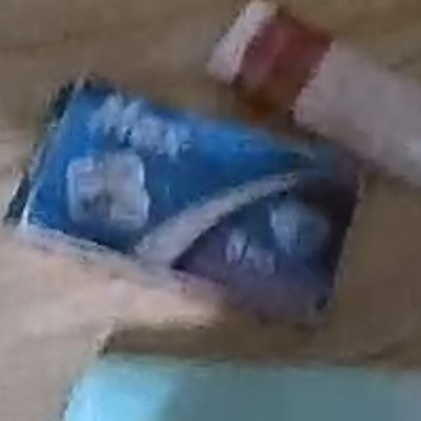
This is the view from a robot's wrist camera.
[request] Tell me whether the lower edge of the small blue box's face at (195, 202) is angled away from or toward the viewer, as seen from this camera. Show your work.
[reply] Normal (right, down, forward): x=0.26, y=-0.23, z=-0.94
Result: toward
